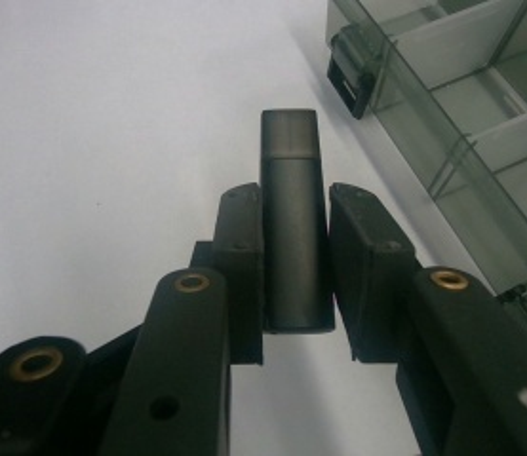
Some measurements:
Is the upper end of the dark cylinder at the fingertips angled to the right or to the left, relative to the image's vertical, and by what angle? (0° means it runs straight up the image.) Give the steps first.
Ends: upper (287, 109); lower (301, 333)
Result: Left by 3 degrees
